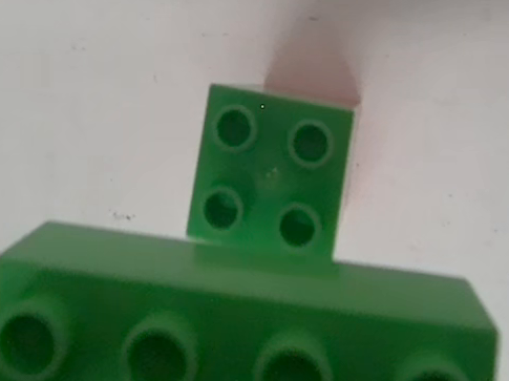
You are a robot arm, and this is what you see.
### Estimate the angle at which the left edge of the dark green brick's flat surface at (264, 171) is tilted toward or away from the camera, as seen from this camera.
3 degrees away from the camera

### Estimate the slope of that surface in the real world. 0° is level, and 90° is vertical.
7 degrees

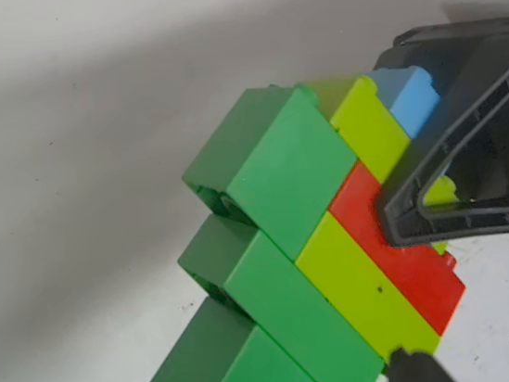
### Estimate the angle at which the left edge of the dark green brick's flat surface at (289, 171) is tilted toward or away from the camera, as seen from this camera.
33 degrees toward the camera

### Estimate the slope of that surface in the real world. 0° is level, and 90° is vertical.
30 degrees

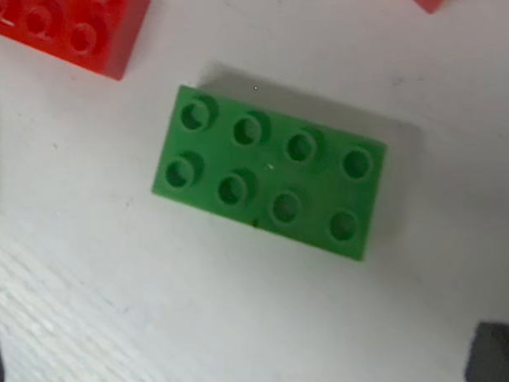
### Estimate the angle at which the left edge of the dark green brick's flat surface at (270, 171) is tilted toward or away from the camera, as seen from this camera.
5 degrees away from the camera

